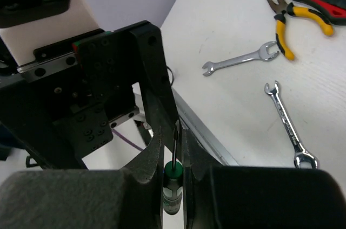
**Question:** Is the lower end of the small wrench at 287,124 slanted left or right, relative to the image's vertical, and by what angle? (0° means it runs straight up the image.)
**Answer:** right by 25 degrees

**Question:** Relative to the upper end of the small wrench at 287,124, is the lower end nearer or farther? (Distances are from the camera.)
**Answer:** nearer

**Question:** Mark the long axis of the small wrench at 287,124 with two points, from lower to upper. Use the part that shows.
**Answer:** 308,170 and 268,82

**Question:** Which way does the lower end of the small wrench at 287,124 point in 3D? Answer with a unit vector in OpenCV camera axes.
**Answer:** [0.11, 0.86, -0.50]

